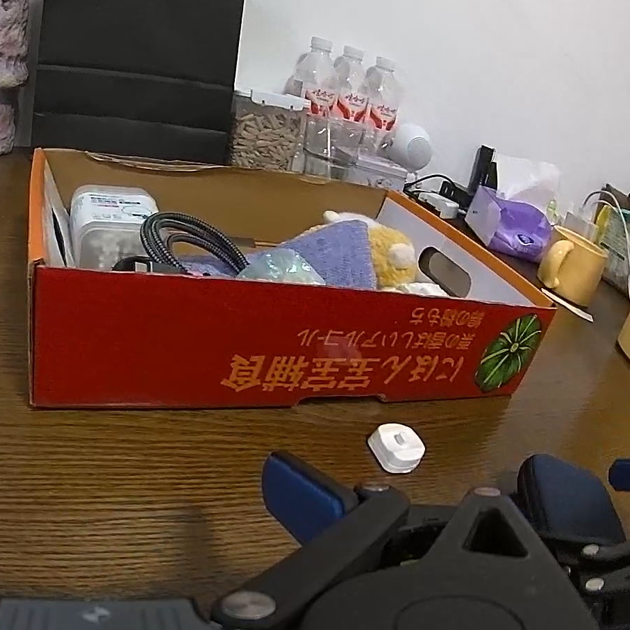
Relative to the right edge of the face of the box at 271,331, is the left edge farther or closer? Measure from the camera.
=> closer
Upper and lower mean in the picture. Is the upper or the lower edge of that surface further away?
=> the lower edge
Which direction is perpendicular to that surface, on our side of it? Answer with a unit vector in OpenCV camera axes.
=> [0.41, 0.55, -0.73]
